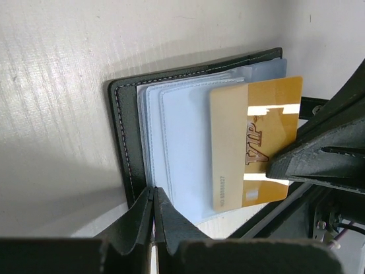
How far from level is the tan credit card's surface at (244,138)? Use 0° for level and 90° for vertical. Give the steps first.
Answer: Normal (right, down, forward): x=0.23, y=0.30, z=-0.93
Up: x=0.71, y=0.12, z=-0.69
Result: 33 degrees
